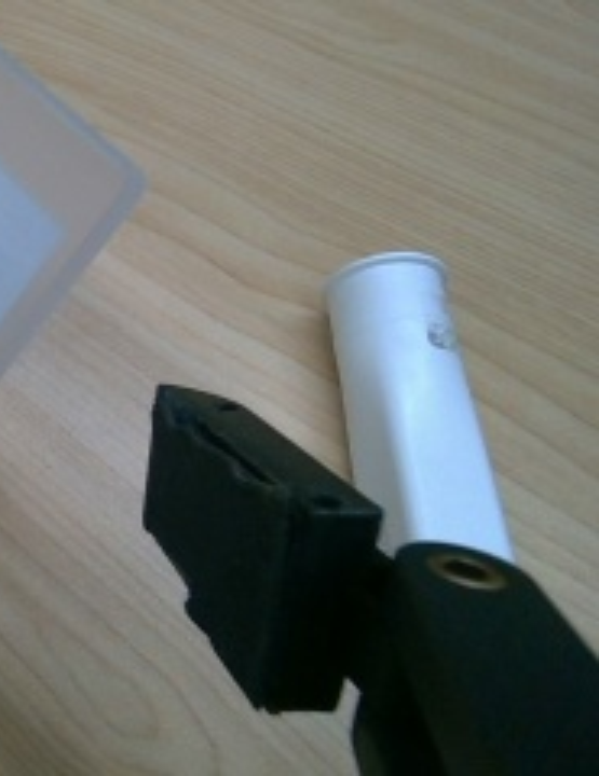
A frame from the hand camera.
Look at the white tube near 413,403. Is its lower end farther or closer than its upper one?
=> closer
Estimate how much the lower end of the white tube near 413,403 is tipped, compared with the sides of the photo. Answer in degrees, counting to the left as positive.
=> -13
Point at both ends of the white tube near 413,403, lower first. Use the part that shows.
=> 449,561 and 378,255
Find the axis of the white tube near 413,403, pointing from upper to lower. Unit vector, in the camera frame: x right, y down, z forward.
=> x=0.13, y=0.90, z=-0.41
